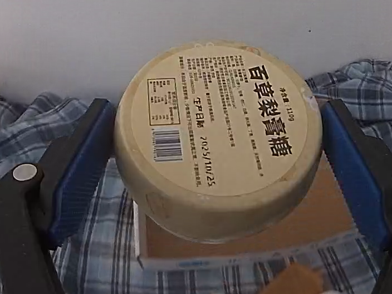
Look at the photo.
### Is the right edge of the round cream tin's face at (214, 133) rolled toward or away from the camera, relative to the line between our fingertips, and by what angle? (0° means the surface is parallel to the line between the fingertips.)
Away by 3°

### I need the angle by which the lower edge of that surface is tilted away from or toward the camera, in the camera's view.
Toward by 30°

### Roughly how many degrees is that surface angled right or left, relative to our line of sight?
Right by 3°

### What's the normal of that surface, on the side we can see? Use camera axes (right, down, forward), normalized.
[0.01, -0.46, -0.89]

